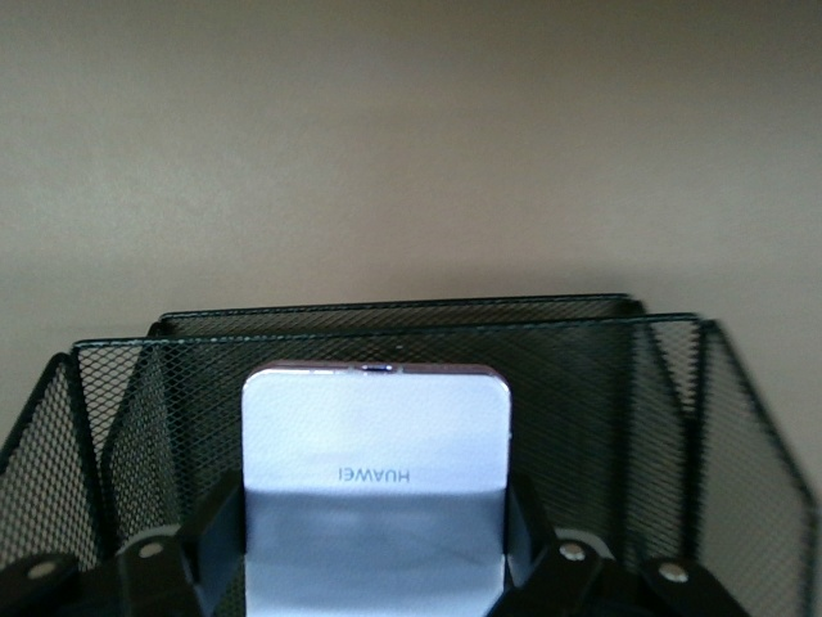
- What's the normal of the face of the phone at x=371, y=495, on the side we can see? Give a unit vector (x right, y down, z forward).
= [-0.02, 0.06, -1.00]
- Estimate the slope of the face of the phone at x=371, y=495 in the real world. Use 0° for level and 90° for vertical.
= 4°
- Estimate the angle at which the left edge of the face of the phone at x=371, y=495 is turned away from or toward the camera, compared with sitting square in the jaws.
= 1° away from the camera
